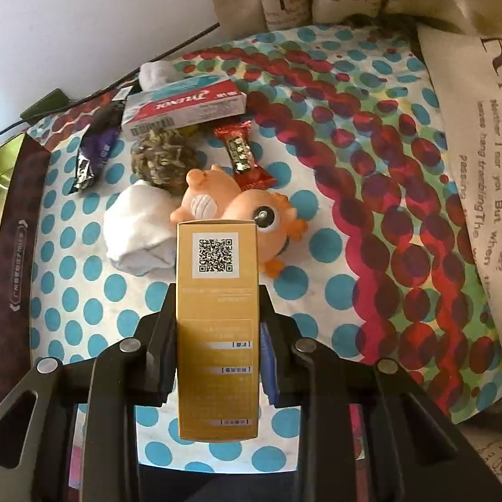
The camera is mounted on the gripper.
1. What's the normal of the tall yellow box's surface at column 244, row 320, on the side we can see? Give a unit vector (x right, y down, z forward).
(0.07, -0.23, -0.97)
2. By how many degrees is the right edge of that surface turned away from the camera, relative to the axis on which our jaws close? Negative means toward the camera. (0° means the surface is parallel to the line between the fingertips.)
-3
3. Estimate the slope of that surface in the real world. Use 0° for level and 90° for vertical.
14 degrees.
